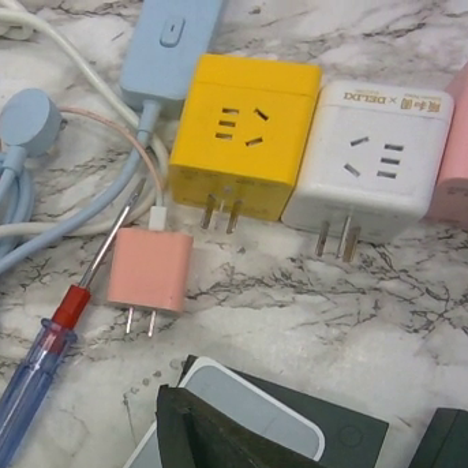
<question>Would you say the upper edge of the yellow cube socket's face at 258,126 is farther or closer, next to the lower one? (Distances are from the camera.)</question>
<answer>Farther.</answer>
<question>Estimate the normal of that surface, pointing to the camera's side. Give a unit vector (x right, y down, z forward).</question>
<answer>(0.06, -0.27, -0.96)</answer>
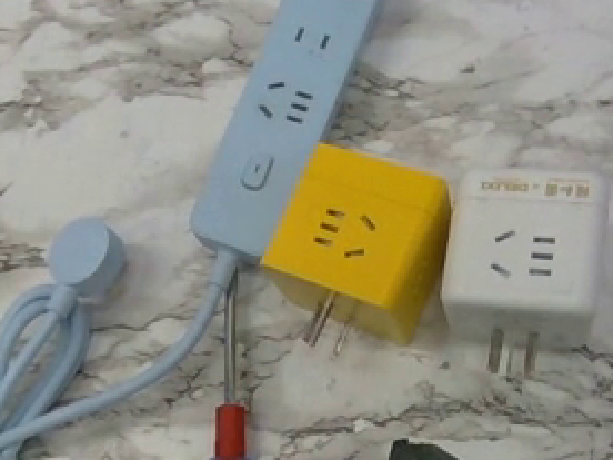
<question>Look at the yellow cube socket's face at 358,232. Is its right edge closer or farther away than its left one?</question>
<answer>Closer.</answer>
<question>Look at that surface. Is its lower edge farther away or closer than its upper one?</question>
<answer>Closer.</answer>
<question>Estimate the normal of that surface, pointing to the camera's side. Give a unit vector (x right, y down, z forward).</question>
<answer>(-0.20, -0.38, -0.90)</answer>
